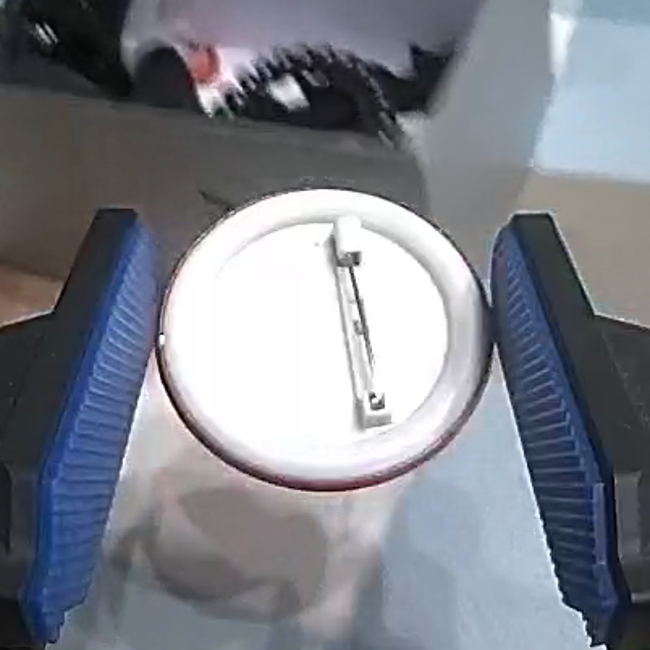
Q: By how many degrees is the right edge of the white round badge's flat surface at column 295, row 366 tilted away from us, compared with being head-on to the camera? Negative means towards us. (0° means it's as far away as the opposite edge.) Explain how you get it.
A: Normal (right, down, forward): [-0.03, -0.38, -0.92]
Result: -4
